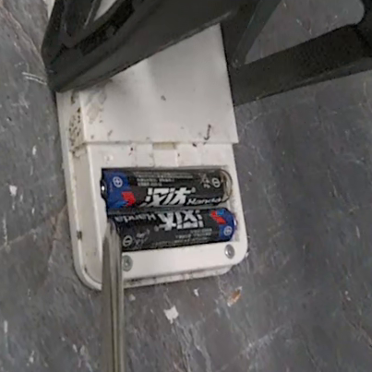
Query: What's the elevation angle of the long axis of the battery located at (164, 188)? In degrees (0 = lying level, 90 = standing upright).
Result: 3 degrees.
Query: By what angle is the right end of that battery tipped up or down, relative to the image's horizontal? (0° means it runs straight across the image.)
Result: Up by 1 degree.
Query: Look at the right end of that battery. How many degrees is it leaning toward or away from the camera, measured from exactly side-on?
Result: Away from the camera by 39 degrees.
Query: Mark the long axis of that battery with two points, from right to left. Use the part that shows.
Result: (229, 188) and (100, 189)
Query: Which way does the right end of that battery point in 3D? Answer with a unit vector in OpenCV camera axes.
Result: [0.76, -0.01, 0.65]
